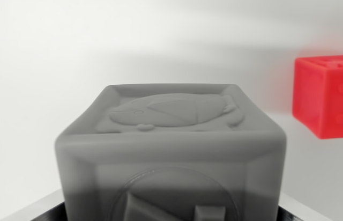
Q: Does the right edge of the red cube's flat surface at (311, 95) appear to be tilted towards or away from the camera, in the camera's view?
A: Towards
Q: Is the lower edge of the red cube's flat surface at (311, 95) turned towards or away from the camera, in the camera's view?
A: Away
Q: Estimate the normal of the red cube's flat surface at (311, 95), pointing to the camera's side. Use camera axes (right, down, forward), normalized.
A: (-1.00, 0.08, 0.00)
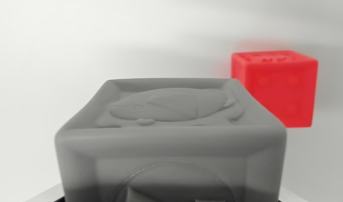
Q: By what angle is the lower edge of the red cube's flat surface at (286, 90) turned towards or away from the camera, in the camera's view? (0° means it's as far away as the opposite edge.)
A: 17 degrees away
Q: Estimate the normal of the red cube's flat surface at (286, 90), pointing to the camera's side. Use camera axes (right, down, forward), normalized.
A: (-0.02, 0.30, -0.95)
